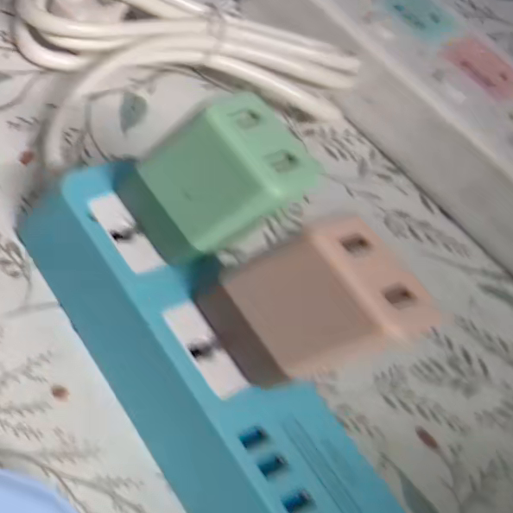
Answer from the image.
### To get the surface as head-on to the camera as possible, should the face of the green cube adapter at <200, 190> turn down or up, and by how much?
Turn it 14 deg up

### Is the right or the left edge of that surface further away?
Left

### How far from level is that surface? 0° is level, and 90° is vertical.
89 deg

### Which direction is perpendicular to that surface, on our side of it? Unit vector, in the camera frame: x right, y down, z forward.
[-0.49, 0.26, -0.83]

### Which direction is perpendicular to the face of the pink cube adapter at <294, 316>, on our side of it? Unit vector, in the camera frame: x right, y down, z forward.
[-0.51, 0.19, -0.84]

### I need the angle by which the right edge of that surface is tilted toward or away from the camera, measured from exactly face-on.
30 deg toward

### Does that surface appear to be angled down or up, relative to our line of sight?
Down

